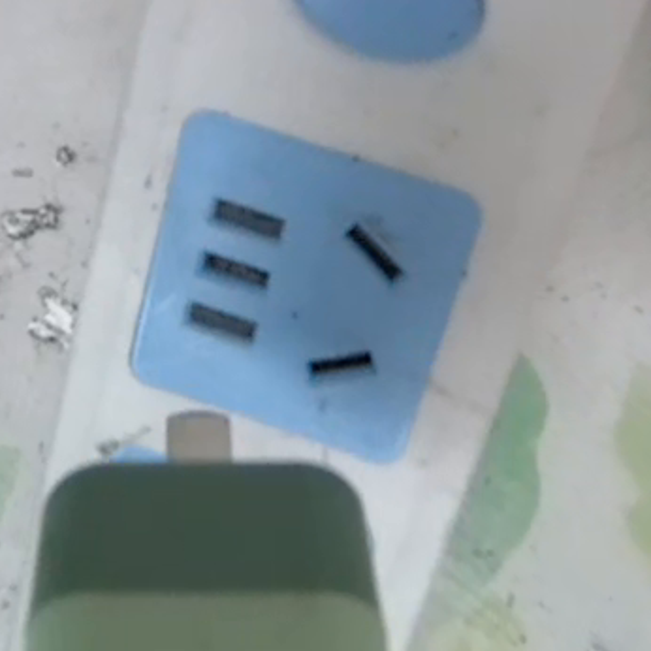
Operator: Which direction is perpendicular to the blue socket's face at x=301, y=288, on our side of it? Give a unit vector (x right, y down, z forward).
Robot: (-0.10, 0.45, -0.89)
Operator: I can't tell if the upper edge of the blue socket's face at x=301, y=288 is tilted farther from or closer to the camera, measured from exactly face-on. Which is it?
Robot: closer
